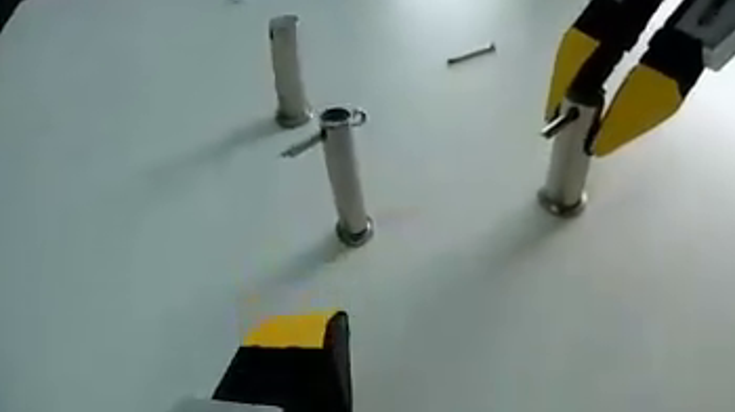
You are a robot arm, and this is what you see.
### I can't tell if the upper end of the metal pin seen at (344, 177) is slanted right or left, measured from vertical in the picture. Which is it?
Left.

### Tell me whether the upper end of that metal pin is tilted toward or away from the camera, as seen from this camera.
Toward.

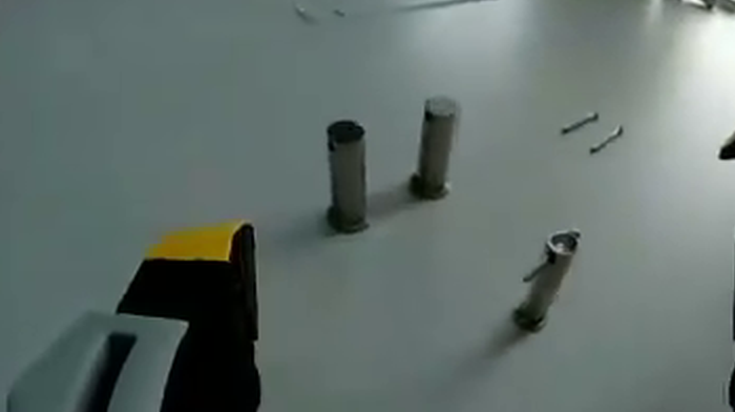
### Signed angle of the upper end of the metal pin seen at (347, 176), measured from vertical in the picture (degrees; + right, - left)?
-1

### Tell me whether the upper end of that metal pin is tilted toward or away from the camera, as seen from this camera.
Toward.

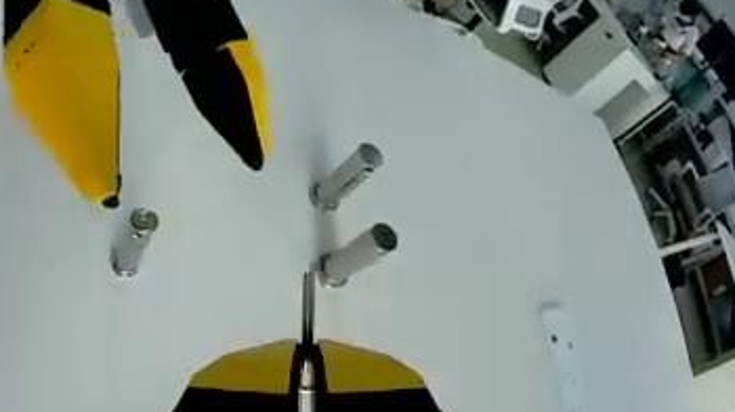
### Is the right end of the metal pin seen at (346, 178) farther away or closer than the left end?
Closer.

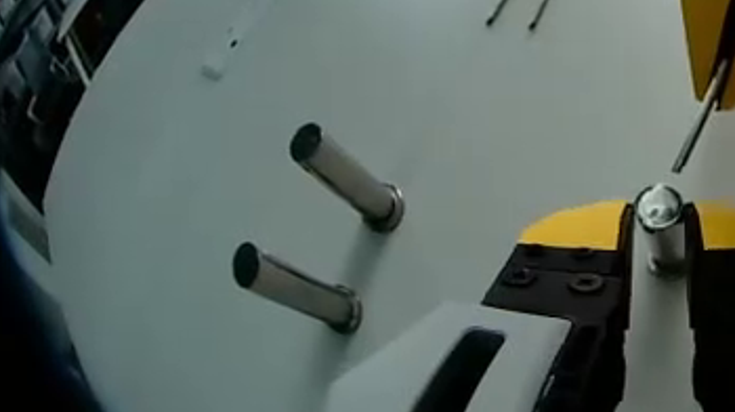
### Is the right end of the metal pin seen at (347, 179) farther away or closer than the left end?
Farther away.

